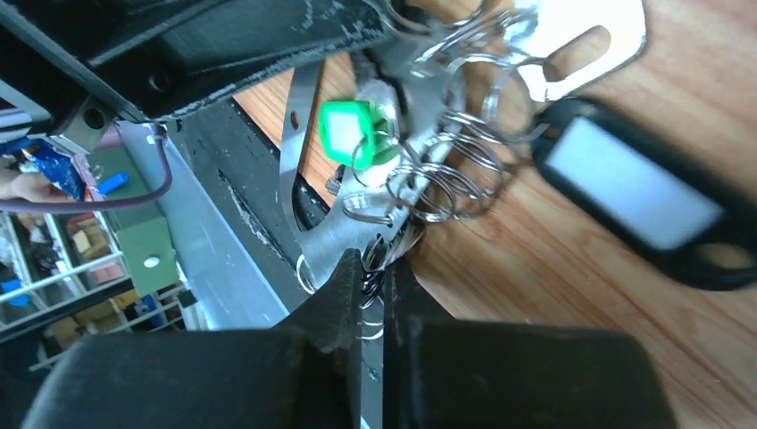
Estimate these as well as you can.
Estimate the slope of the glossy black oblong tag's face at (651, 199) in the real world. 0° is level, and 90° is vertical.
1 degree
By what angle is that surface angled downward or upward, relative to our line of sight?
20 degrees downward
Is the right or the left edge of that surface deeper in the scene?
the left edge
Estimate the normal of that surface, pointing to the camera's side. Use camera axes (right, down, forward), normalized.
[-0.73, 0.36, -0.59]
